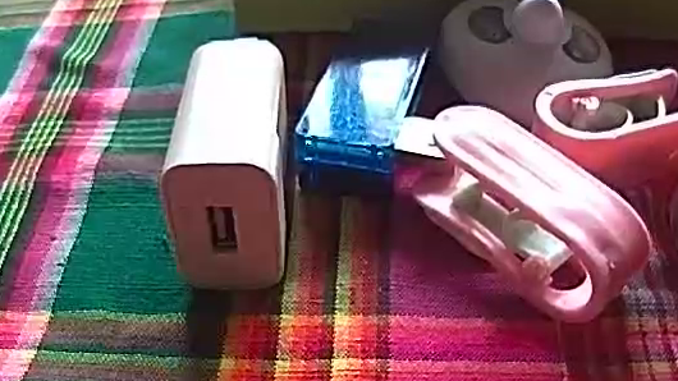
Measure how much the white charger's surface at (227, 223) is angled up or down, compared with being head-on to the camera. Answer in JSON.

{"direction": "down", "degrees": 43}

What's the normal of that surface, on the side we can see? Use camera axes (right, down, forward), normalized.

x=0.02, y=0.65, z=-0.76

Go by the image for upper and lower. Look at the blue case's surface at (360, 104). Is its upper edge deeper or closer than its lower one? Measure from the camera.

Deeper

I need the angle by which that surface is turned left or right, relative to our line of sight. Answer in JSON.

{"direction": "right", "degrees": 1}

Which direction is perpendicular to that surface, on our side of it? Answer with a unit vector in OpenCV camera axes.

x=0.00, y=-0.73, z=-0.68

